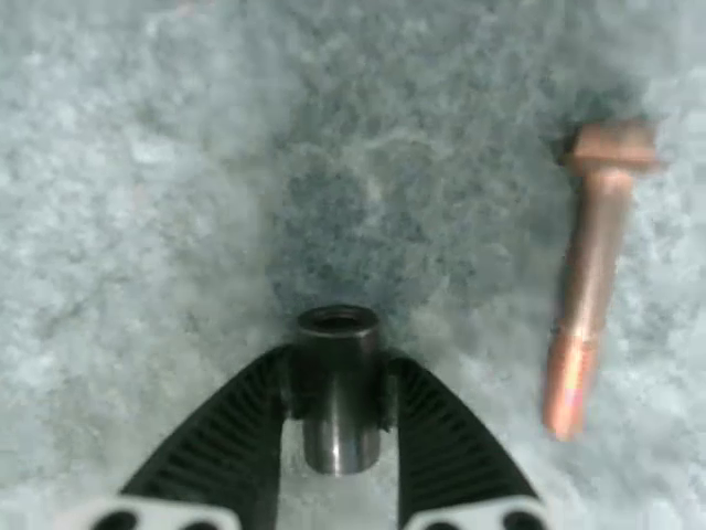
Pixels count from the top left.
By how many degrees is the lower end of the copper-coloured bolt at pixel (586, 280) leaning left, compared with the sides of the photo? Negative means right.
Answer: 11
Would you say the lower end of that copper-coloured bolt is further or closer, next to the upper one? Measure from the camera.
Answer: further
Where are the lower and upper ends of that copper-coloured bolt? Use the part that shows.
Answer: (556, 438) and (618, 119)
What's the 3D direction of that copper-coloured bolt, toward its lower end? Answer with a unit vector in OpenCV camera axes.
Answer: x=-0.02, y=0.94, z=0.34
